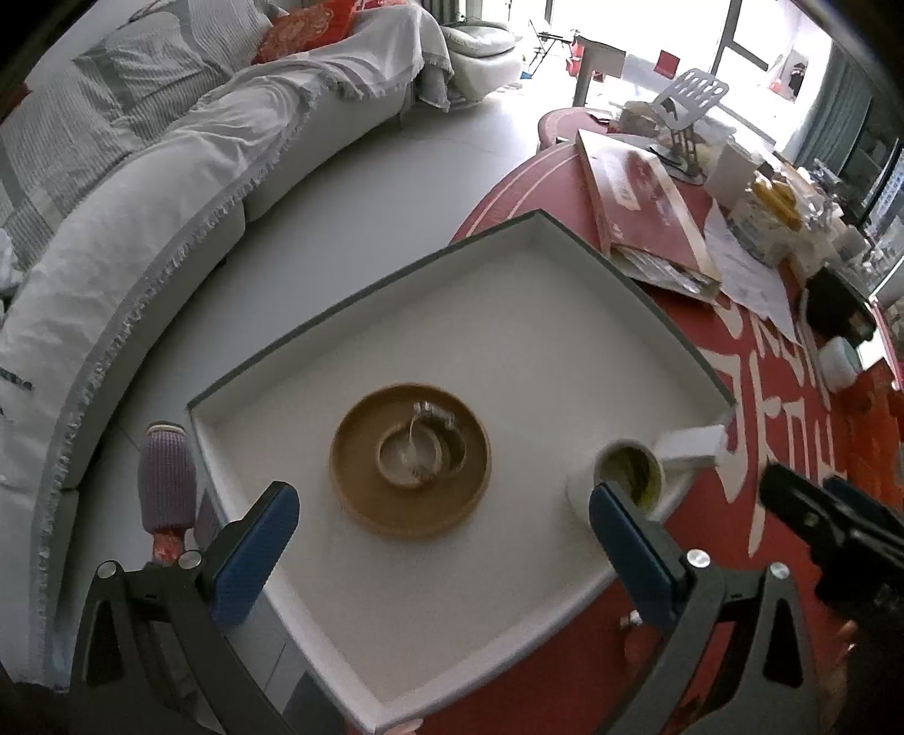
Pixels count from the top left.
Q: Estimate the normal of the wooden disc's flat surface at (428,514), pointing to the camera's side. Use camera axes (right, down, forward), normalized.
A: x=0.02, y=-0.43, z=-0.90
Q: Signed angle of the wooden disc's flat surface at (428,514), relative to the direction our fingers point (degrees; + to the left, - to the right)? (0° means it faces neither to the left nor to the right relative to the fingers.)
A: 1
